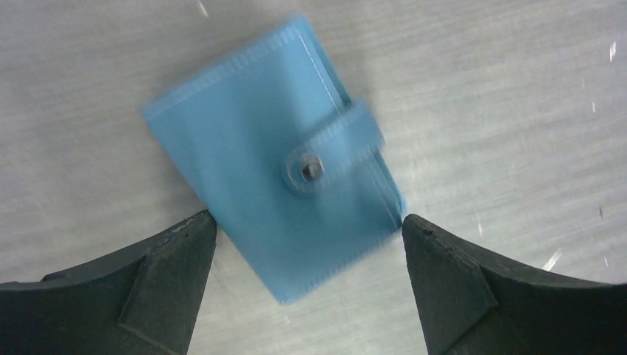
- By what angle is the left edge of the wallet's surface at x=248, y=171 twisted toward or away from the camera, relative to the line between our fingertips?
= Toward by 6 deg.
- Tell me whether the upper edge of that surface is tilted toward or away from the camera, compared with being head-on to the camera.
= Toward.
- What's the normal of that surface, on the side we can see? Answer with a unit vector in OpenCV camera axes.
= [0.11, 0.23, -0.97]
